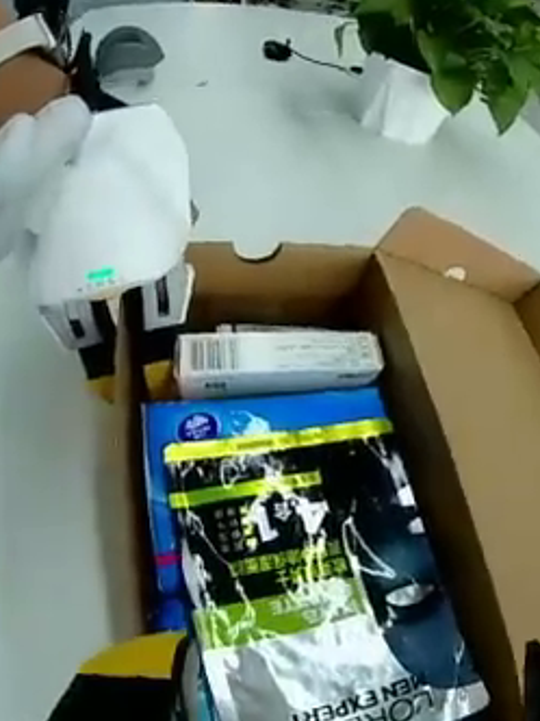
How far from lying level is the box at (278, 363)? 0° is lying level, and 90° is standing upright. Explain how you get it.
Ends: right (382, 359); left (174, 370)
Axis, left to right (right, down, forward): [0.98, -0.05, 0.17]
Up: [0.15, -0.60, -0.78]
Result: 2 degrees.
